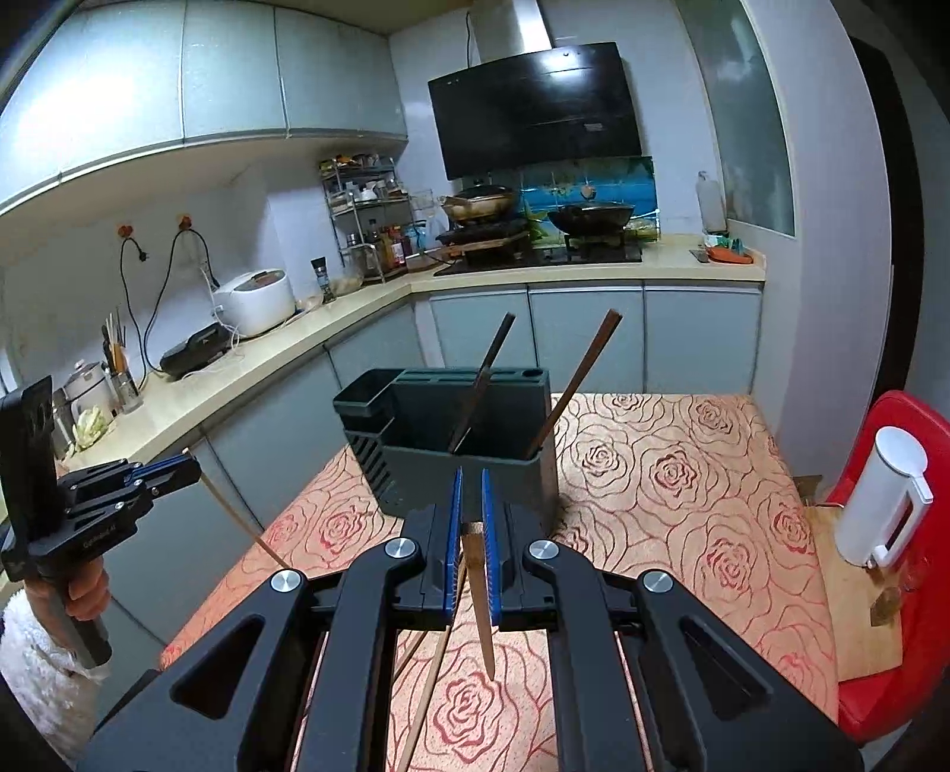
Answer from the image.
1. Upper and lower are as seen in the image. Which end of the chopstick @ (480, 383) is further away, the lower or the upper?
Lower
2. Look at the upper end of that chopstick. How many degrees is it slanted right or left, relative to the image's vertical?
Right by 23 degrees
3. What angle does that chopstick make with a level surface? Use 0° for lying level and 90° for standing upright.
60 degrees
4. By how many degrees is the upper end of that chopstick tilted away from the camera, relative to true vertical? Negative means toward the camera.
-5
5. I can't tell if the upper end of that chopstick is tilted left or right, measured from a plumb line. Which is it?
Right
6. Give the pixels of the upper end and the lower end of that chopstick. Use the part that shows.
(509, 312) and (451, 454)
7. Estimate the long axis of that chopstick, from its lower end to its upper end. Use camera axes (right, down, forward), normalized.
x=0.34, y=-0.83, z=-0.45
